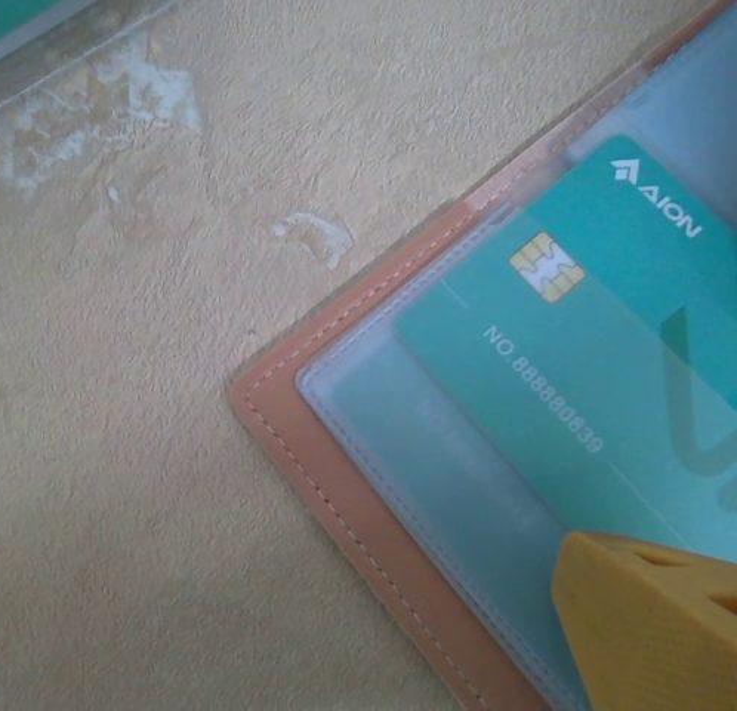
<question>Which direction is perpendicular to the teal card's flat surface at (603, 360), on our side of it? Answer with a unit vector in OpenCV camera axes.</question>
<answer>x=0.11, y=-0.07, z=-0.99</answer>
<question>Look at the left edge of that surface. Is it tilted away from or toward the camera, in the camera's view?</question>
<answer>toward</answer>
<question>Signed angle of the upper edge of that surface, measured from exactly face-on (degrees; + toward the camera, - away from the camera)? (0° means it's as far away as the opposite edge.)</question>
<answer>-4</answer>
